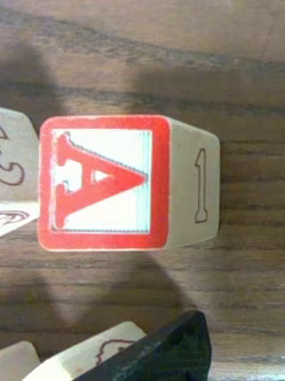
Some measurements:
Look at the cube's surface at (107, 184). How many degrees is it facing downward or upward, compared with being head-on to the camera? 2 degrees upward
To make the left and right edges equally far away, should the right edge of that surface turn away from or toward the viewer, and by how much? Turn it 32 degrees away from the viewer
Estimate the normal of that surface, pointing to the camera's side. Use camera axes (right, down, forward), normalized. [-0.48, -0.02, -0.88]
